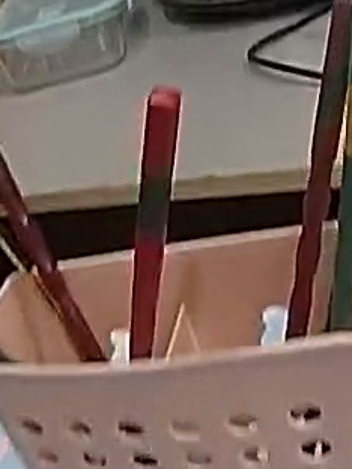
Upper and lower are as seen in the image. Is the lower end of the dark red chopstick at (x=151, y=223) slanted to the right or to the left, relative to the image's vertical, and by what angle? left by 5 degrees
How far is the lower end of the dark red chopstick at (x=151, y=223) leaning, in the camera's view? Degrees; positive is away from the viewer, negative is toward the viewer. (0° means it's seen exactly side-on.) 42
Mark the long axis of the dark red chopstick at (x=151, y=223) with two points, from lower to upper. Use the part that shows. (x=140, y=360) and (x=165, y=87)
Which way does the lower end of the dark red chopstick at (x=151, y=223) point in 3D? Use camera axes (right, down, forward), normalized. (-0.08, 0.74, 0.66)
